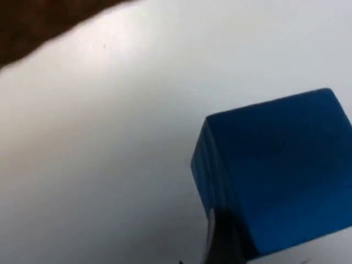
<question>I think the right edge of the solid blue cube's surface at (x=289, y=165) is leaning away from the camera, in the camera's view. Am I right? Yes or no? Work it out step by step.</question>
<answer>Normal (right, down, forward): (0.08, -0.43, -0.90)
Result: Yes</answer>
